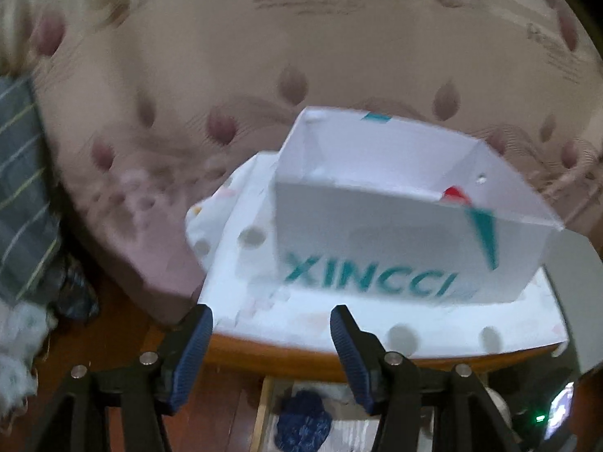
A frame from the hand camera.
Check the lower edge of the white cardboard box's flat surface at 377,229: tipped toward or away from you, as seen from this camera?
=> Away from me
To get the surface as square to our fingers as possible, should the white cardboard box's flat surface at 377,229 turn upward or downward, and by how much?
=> Turn it 28 degrees upward
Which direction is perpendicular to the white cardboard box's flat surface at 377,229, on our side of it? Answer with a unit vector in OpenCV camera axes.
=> x=-0.15, y=0.63, z=-0.76
